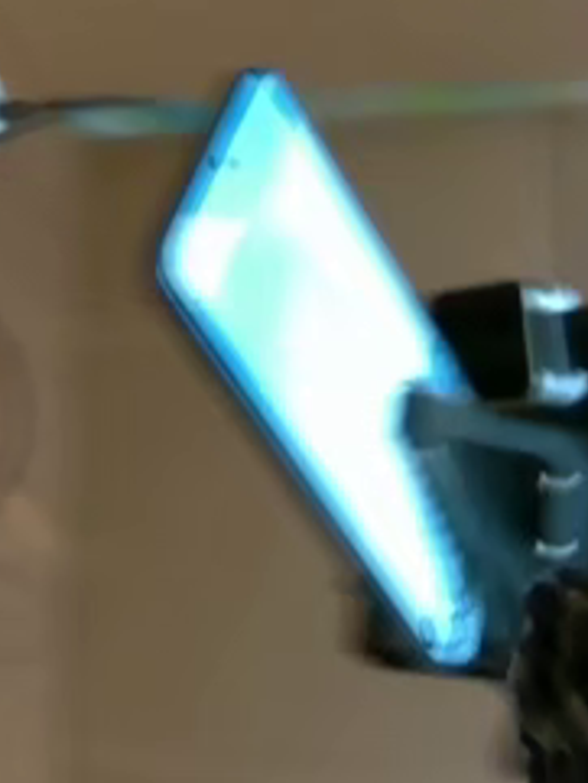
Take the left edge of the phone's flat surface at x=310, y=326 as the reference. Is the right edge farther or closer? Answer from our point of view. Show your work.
Normal (right, down, forward): (0.86, -0.04, -0.51)
Result: Farther.

